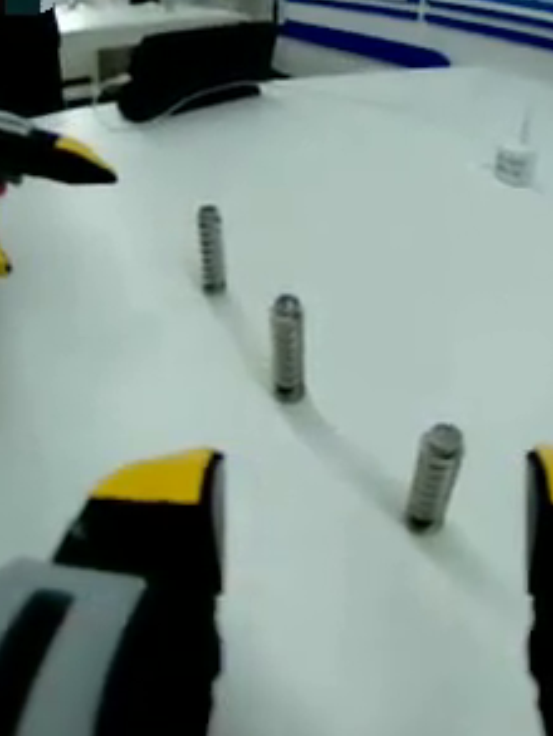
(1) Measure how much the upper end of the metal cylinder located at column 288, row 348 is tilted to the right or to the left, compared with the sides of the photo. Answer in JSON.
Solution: {"direction": "left", "degrees": 2}
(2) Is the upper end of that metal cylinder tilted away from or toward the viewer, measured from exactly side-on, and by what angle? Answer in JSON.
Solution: {"direction": "toward", "degrees": 41}
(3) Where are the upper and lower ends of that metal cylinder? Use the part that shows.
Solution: column 287, row 295 and column 290, row 400
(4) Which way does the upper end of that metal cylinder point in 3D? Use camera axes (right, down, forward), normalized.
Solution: x=-0.03, y=-0.73, z=-0.68
